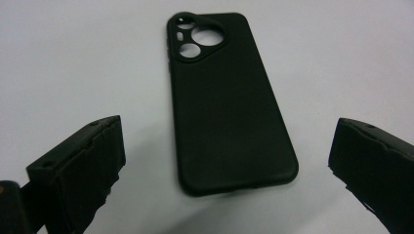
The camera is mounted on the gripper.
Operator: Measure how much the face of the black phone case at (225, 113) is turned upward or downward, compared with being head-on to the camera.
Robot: 29 degrees up.
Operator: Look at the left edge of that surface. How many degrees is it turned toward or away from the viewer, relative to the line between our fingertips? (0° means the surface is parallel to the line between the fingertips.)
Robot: 2 degrees toward.
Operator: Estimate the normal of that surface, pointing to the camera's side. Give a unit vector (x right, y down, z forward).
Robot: (0.04, -0.47, -0.88)
